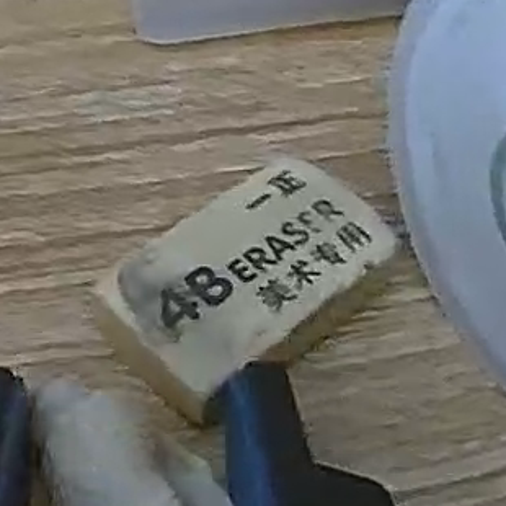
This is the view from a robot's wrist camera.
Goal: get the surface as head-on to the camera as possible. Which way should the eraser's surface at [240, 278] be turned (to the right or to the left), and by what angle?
turn it 5° to the left

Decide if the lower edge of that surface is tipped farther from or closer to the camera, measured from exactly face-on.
closer to the camera

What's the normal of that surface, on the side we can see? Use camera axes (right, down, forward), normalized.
x=0.08, y=-0.55, z=-0.83

